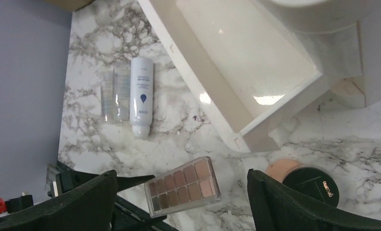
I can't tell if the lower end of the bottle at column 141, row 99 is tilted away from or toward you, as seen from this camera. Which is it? toward
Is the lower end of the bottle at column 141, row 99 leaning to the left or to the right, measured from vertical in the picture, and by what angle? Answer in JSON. {"direction": "left", "degrees": 1}
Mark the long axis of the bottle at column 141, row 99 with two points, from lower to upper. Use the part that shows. column 141, row 138 and column 142, row 57
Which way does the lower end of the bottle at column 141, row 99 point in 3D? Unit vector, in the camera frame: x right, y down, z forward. [-0.02, 1.00, -0.08]
